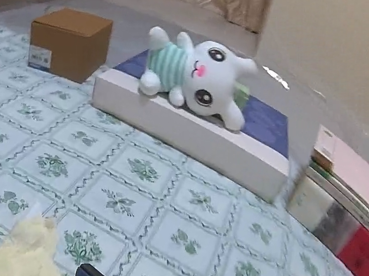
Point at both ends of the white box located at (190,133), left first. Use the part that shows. (92,87) and (283,187)
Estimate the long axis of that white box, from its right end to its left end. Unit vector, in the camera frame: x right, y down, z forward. [-0.90, -0.43, 0.08]
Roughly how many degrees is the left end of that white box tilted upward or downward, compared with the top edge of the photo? 28° up
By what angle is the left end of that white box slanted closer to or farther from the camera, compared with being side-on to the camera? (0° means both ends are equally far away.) 5° farther
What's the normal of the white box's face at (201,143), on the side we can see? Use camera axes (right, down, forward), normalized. [-0.22, 0.27, -0.94]
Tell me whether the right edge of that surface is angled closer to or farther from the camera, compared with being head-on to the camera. closer
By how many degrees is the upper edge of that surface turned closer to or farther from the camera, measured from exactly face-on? 17° closer
